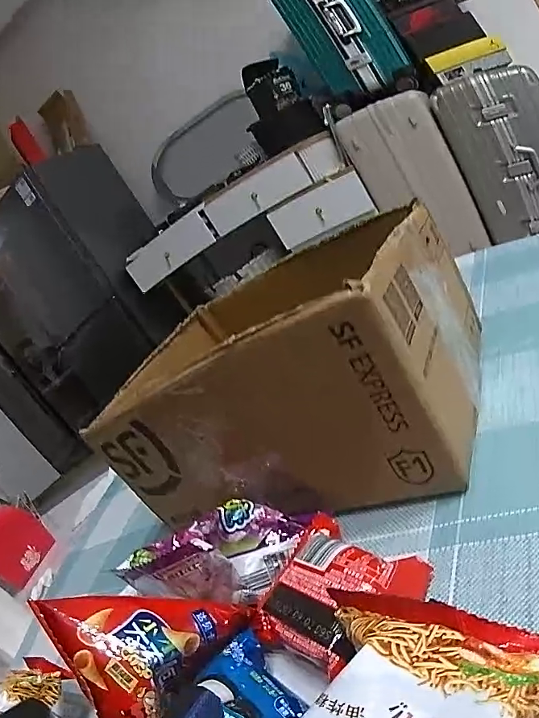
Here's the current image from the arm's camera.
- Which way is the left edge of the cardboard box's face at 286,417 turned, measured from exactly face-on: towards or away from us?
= away
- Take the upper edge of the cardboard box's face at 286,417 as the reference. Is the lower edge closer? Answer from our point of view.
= no
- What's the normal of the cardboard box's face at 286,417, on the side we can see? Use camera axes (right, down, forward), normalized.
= [-0.41, 0.51, -0.76]
